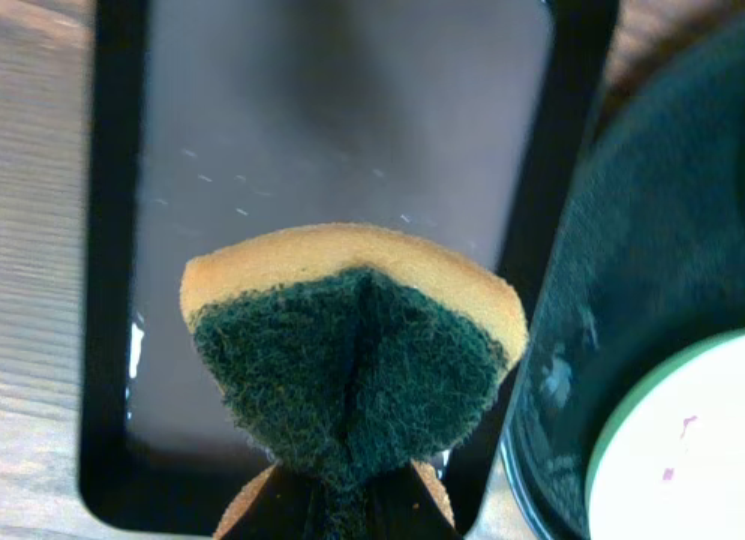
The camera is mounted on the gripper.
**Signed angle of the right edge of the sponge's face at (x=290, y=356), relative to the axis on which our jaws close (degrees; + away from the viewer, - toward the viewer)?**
4

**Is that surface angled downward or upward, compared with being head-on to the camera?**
Downward

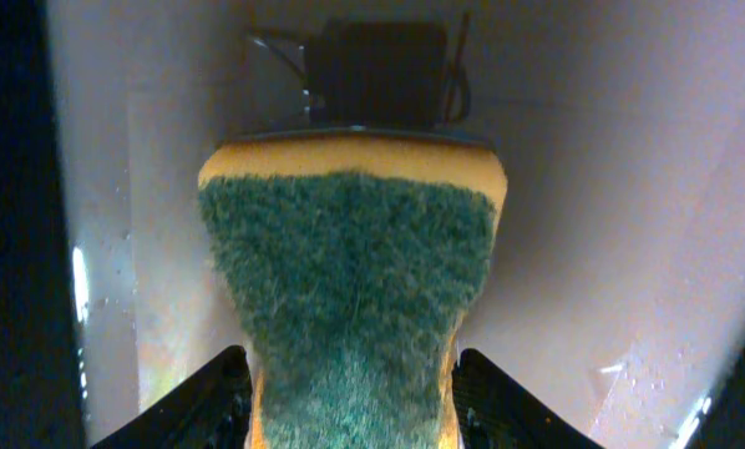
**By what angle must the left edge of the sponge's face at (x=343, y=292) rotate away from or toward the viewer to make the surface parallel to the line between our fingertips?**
Turn it 1 deg toward the viewer

